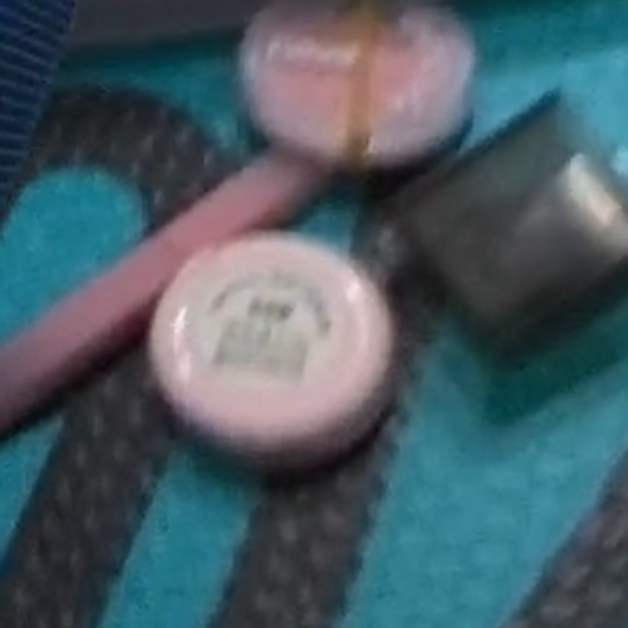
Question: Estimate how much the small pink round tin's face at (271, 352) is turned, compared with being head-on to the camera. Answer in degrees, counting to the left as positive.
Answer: 8

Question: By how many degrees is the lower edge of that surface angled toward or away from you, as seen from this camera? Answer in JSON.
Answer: {"direction": "toward", "degrees": 19}

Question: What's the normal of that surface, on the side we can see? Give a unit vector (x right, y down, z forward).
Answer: [-0.11, -0.35, -0.93]

